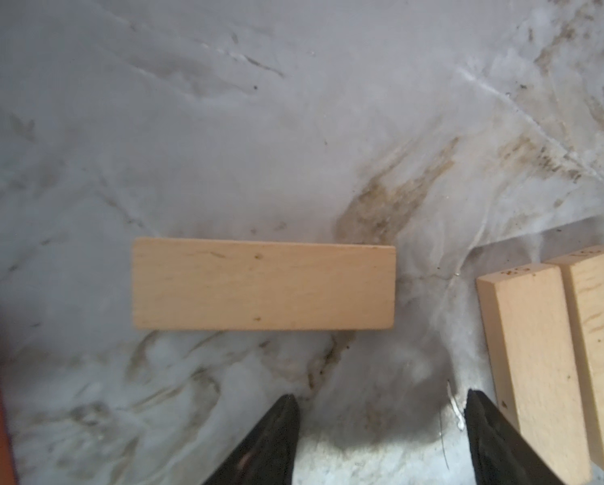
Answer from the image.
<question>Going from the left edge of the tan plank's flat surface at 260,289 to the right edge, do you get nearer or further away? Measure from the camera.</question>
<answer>nearer</answer>
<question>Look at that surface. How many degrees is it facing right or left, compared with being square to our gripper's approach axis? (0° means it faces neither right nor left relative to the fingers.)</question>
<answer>7 deg right</answer>
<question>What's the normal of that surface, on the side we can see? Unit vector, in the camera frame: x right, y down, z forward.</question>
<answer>[-0.17, 0.01, -0.99]</answer>
